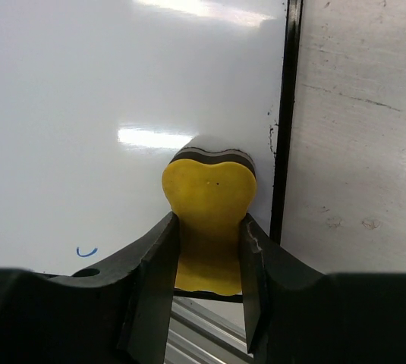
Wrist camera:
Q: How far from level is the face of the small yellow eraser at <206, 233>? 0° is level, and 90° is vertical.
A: 22°
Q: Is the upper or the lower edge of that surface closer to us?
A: the upper edge
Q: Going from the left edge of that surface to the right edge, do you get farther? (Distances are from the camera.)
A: no
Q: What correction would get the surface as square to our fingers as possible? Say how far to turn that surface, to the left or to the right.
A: turn it to the right by 5°
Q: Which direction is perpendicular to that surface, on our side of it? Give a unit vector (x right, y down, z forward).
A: (-0.14, 0.42, -0.90)
